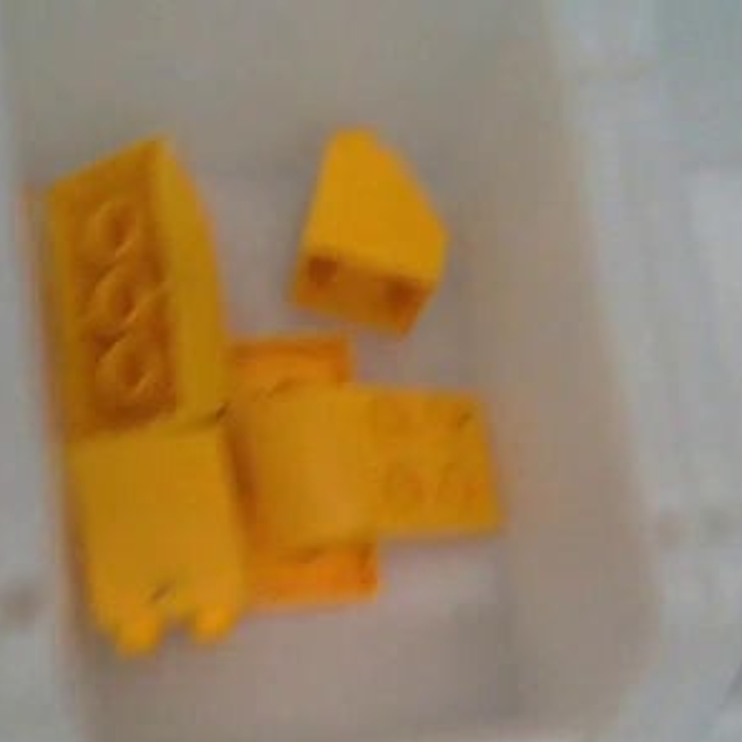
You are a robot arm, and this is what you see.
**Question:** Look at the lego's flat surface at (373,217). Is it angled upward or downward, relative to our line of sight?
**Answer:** Up

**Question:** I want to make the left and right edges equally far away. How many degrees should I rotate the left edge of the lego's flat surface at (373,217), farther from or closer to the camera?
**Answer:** Turn it farther from the camera by 16 degrees

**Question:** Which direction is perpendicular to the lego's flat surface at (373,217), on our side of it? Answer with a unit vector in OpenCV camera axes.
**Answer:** [0.24, -0.36, -0.90]

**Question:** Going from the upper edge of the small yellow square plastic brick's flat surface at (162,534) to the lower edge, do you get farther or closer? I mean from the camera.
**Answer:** Closer

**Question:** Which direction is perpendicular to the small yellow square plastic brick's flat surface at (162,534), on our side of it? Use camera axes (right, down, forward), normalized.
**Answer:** [0.23, -0.32, -0.92]

